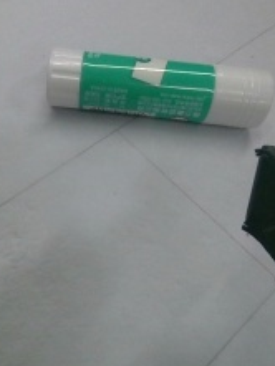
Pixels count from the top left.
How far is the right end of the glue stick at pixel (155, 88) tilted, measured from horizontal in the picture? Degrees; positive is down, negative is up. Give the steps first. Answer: Ends: right (271, 103); left (47, 75)
Result: 7
